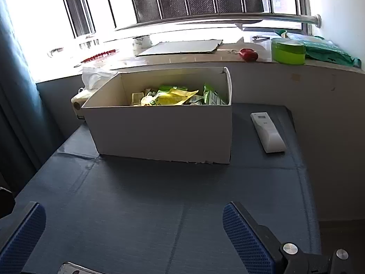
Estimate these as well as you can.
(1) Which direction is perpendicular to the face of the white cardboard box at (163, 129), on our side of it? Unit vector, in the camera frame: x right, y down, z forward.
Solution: (-0.21, 0.57, -0.80)
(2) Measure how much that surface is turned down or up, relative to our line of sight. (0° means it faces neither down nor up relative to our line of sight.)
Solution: 34 deg down
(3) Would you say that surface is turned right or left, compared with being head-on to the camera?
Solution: Left
